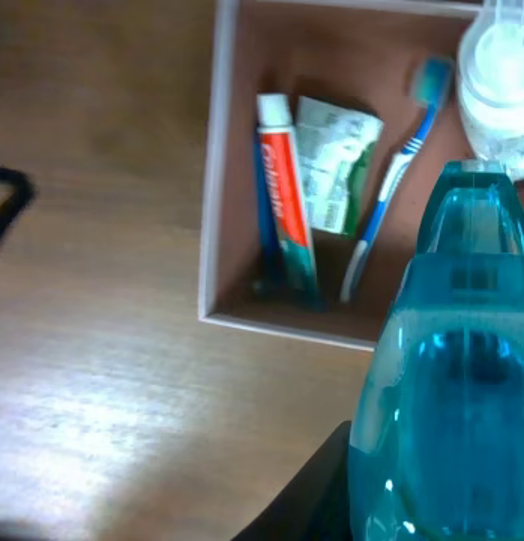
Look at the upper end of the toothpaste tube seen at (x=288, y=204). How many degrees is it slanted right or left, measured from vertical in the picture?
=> 11° left
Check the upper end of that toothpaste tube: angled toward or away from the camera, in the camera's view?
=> toward the camera
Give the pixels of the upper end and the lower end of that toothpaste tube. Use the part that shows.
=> (x=267, y=94) and (x=309, y=306)
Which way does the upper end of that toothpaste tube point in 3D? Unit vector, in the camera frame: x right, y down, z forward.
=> [-0.20, -0.91, -0.36]
